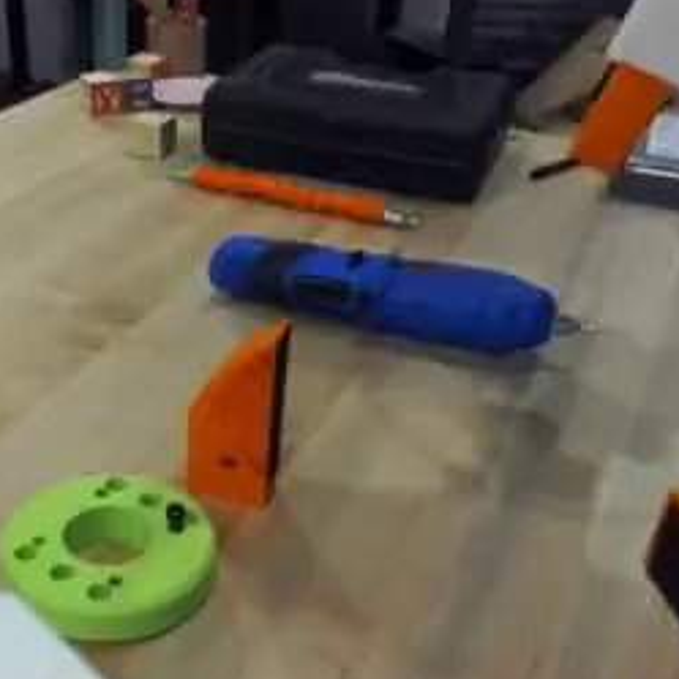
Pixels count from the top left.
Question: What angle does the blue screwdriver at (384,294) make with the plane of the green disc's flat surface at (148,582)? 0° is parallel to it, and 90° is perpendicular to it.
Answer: 1 degree

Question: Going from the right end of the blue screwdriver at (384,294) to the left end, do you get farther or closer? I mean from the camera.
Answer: farther

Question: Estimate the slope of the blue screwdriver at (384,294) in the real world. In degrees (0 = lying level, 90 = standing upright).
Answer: 1 degree

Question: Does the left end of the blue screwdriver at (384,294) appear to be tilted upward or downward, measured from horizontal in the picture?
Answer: up

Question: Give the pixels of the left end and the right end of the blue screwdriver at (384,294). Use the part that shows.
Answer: (211,260) and (566,329)

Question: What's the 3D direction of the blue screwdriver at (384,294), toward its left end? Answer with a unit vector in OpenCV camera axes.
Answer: [-0.95, -0.21, 0.25]

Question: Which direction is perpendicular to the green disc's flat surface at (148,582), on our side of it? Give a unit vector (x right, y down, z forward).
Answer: [0.08, -0.86, -0.50]

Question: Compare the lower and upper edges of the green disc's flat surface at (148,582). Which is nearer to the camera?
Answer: lower

